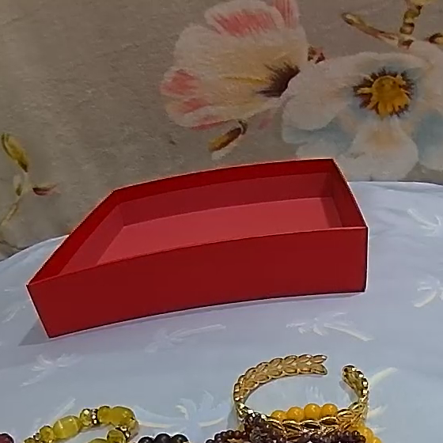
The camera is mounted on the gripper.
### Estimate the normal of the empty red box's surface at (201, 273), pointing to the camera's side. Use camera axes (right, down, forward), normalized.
x=-0.09, y=0.31, z=-0.95

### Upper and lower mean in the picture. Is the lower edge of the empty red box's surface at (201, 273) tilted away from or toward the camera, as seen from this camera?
away

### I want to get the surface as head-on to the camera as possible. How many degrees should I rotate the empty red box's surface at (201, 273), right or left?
turn it right by 7 degrees

